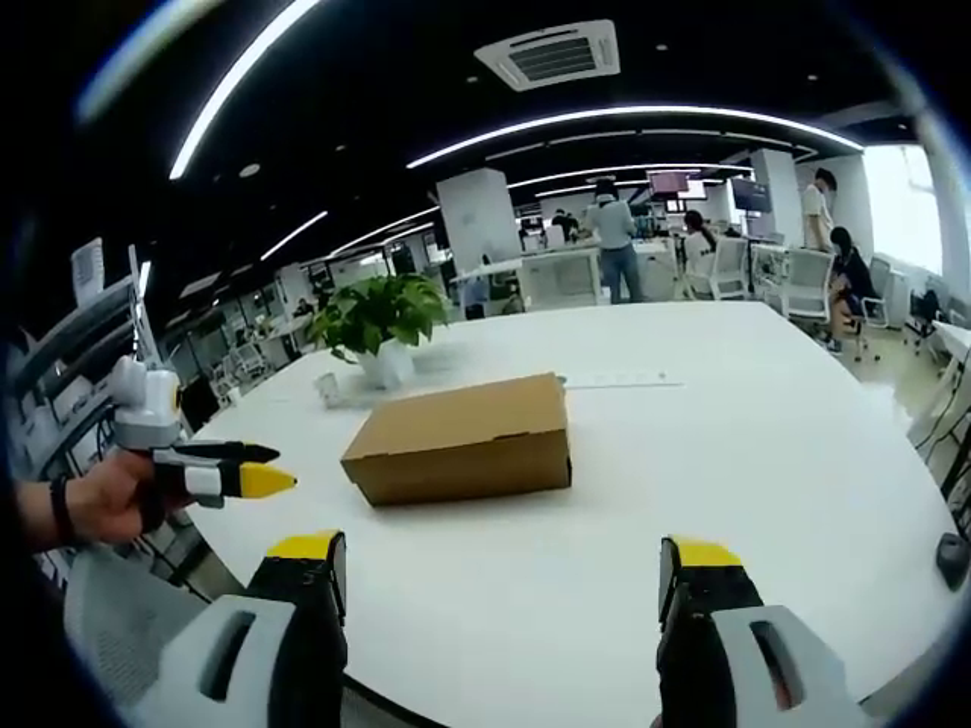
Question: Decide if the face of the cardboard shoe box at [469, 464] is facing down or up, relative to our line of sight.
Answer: down

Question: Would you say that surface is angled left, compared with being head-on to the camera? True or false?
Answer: true

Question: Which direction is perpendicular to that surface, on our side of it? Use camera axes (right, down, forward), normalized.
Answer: x=-0.09, y=0.41, z=-0.91

